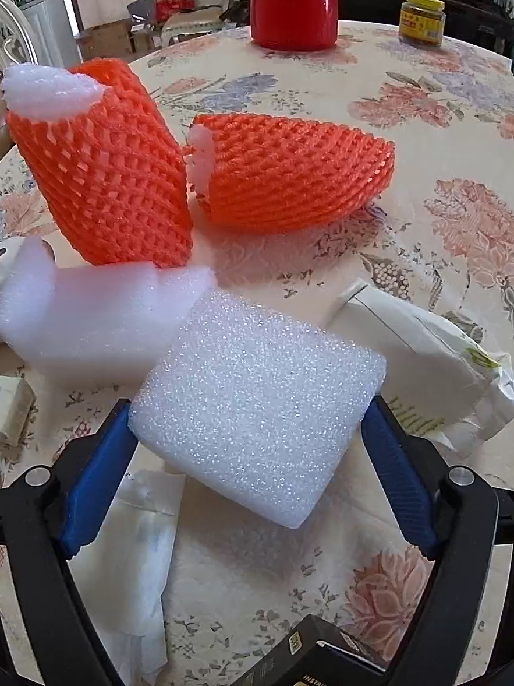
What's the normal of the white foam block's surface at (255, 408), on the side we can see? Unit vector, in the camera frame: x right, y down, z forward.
[-0.01, -0.43, -0.90]
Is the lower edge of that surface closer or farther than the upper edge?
Closer.
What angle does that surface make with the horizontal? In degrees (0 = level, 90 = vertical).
3°.
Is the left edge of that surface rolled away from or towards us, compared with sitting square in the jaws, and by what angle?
1° away.
